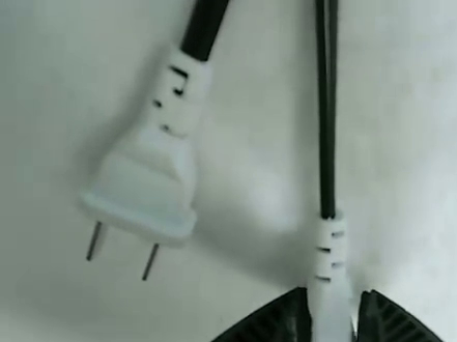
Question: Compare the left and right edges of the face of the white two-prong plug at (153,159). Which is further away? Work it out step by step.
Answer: Normal (right, down, forward): x=-0.18, y=0.39, z=-0.90
Result: Left.

